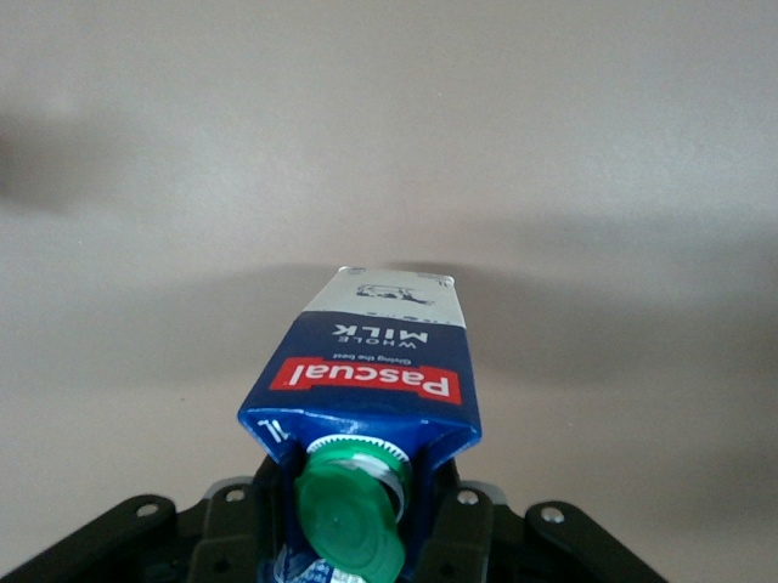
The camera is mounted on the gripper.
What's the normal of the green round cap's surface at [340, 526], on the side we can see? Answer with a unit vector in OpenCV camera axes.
x=-0.31, y=0.12, z=-0.94

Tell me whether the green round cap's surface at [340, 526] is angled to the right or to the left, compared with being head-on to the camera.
to the left

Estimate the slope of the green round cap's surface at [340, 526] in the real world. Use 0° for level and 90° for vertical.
18°

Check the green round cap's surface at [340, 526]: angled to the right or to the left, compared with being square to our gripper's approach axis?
to the left

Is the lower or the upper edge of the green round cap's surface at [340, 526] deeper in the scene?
the lower edge

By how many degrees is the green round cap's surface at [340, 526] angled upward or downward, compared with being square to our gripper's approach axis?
2° downward

